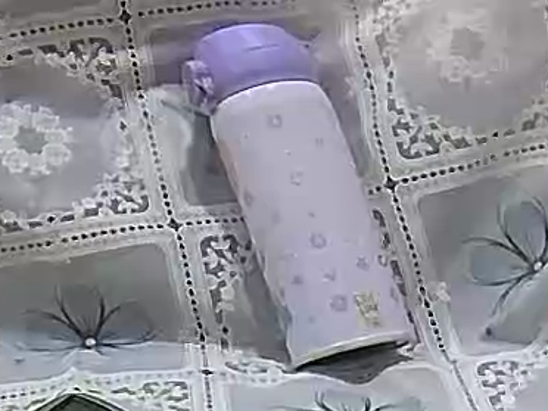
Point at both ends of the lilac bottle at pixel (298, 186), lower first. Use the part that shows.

(356, 354) and (234, 24)

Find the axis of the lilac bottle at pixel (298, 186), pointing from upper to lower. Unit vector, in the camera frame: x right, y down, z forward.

[0.28, 0.92, -0.27]

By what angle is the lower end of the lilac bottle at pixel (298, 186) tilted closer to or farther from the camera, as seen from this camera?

Closer by 17°

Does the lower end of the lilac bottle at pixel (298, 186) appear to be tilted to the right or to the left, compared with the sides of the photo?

Right

